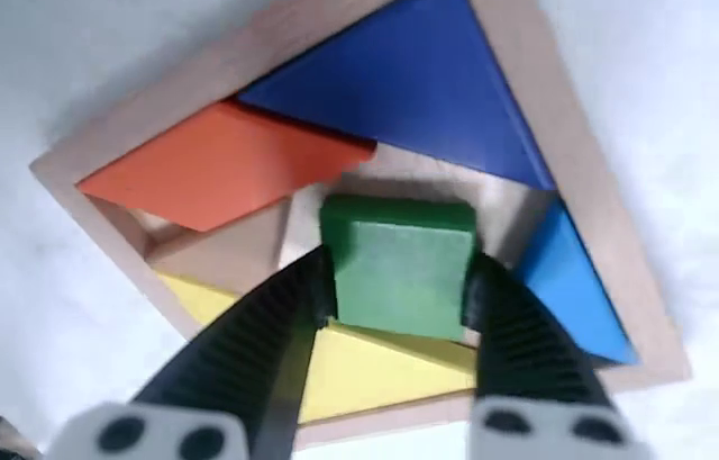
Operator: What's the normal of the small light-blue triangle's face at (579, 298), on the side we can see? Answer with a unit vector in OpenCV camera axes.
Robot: (-0.27, 0.63, -0.73)
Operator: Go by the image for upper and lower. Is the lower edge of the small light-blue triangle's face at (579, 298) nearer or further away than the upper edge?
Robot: further away
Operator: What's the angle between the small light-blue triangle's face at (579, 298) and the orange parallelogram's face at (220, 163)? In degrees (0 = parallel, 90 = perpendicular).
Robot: 5 degrees
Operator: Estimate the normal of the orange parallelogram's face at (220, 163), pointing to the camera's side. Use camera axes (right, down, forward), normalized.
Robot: (-0.19, 0.67, -0.72)
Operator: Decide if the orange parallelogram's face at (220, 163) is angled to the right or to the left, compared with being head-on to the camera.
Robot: to the left
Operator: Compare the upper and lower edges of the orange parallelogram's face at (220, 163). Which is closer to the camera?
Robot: the upper edge
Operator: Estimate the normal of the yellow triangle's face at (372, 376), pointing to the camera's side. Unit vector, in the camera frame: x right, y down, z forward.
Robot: (-0.23, 0.64, -0.73)
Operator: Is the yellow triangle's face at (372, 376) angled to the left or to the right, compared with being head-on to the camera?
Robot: to the left
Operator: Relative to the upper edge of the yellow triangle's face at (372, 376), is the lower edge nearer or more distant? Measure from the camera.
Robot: more distant
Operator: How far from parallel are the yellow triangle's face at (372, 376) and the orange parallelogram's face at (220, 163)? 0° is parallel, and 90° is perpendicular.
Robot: 3 degrees
